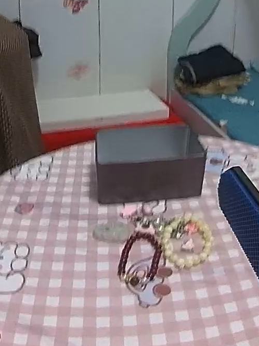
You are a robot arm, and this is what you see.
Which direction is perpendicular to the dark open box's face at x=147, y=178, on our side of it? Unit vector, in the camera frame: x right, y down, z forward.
[0.10, 0.55, -0.83]
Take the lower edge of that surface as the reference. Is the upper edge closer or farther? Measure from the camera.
closer
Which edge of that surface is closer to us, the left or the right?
left
